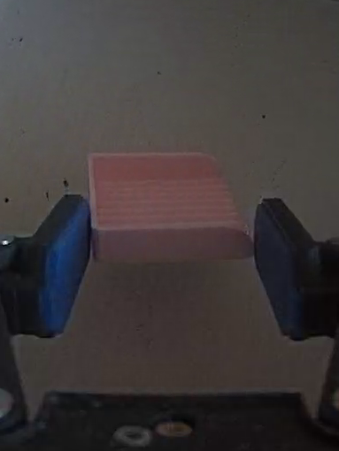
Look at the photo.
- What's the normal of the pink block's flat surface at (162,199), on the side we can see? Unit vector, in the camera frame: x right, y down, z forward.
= (0.05, -0.79, -0.61)
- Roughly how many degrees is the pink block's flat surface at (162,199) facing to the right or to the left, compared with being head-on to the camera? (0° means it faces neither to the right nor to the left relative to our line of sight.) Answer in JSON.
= {"direction": "right", "degrees": 4}
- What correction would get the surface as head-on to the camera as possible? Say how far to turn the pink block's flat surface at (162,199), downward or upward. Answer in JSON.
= {"turn": "down", "degrees": 54}
